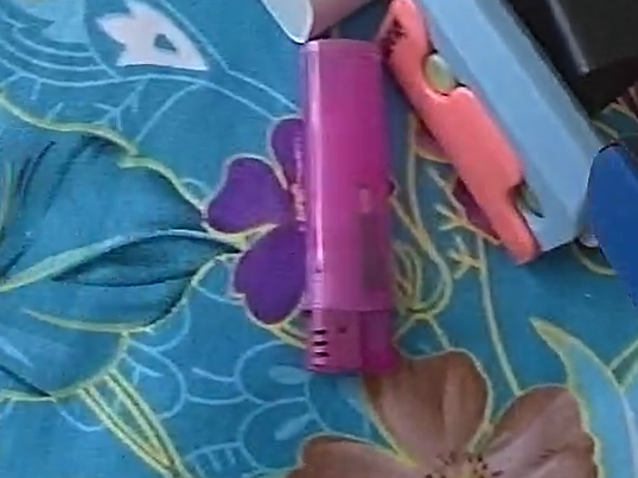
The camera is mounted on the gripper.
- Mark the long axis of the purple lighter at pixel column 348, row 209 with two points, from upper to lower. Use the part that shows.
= column 340, row 39 and column 354, row 377
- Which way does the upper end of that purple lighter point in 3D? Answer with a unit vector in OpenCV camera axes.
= (-0.03, -0.98, 0.19)
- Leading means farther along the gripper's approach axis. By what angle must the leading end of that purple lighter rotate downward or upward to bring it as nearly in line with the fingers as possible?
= Turn it 39° downward
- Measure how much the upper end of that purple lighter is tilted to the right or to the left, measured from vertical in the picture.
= 3° to the left
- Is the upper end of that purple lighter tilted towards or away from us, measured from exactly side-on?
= Away from us
